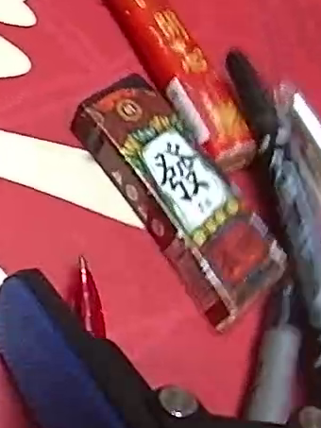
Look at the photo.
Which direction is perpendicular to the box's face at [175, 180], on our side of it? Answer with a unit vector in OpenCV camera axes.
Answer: x=0.38, y=-0.45, z=-0.81
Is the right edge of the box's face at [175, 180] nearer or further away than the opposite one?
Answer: further away
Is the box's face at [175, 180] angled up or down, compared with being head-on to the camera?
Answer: up
